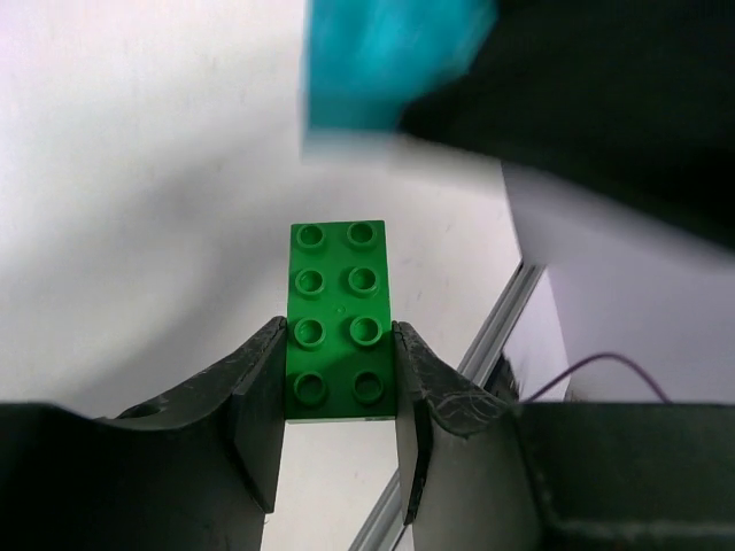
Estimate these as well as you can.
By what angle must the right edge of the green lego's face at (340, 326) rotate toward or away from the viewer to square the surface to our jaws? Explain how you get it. Normal (right, down, forward): x=0.04, y=-0.41, z=-0.91
Line between the fingertips: x=1.00, y=0.00, z=0.01
Result: turn it 2° toward the viewer
